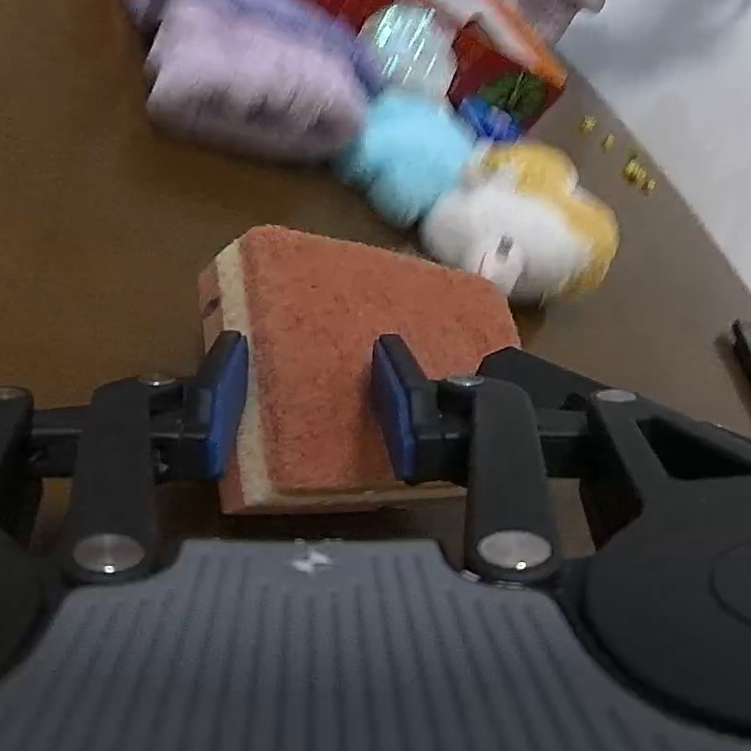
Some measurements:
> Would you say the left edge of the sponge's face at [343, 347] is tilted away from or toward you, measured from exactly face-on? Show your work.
Normal (right, down, forward): (0.58, -0.31, -0.75)
Result: toward me
